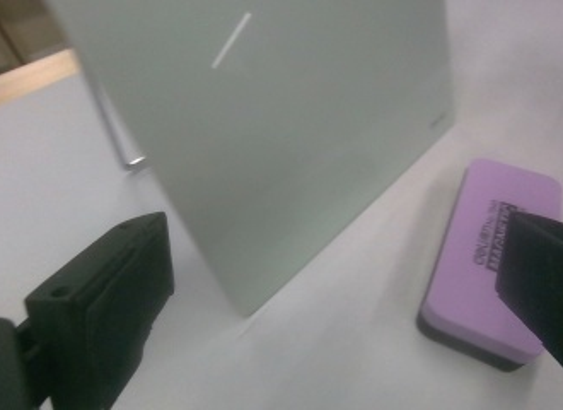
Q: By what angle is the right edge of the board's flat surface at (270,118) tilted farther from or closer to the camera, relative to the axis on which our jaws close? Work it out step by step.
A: Normal (right, down, forward): x=0.63, y=0.24, z=-0.74
Line between the fingertips: x=1.00, y=0.00, z=-0.04
Result: Farther from the camera by 42°.
